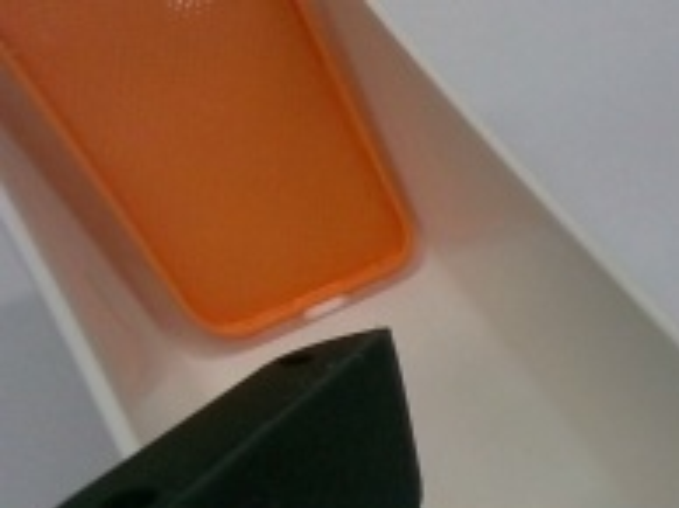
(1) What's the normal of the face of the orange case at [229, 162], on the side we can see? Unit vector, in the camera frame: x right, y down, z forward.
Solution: x=0.16, y=0.20, z=-0.97
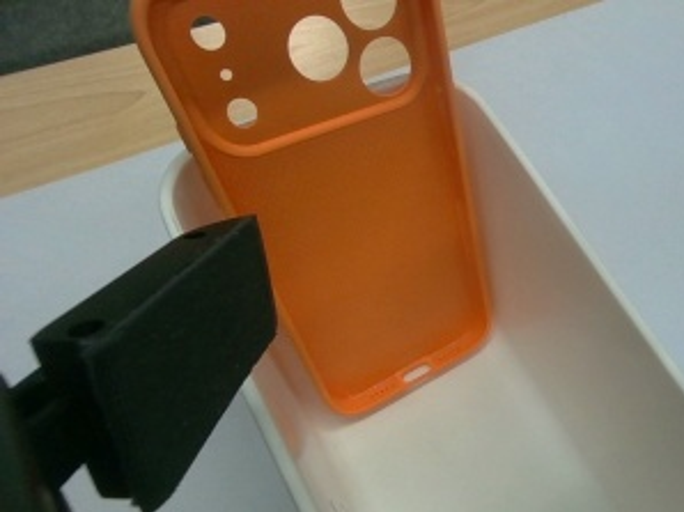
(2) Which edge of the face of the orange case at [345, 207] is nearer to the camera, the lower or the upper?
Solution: the upper edge
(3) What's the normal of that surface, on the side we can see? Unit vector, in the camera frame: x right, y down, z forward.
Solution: x=0.27, y=0.45, z=-0.85
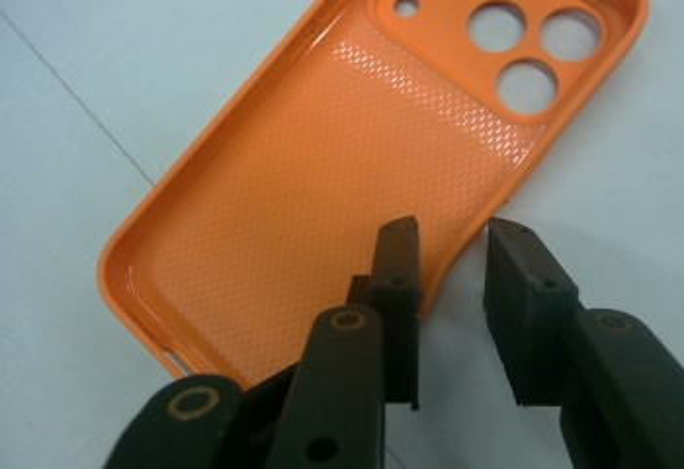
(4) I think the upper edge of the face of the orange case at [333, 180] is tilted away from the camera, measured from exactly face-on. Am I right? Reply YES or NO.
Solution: YES
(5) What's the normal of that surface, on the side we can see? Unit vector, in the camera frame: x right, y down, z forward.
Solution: x=-0.26, y=-0.15, z=-0.96
